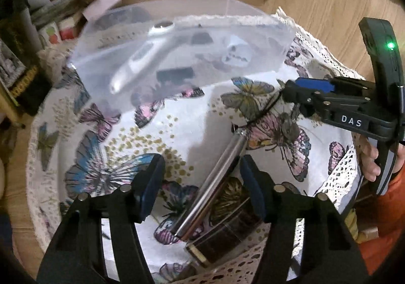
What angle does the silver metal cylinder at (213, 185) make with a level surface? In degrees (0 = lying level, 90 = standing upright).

1°

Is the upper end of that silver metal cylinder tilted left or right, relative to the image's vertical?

Right

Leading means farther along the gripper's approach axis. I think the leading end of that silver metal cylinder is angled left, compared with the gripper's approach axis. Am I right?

No

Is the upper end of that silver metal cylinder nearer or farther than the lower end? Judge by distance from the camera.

Farther

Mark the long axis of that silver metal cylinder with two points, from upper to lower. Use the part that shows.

(245, 129) and (177, 237)

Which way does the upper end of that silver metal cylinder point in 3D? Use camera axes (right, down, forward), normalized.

(0.53, -0.73, 0.44)

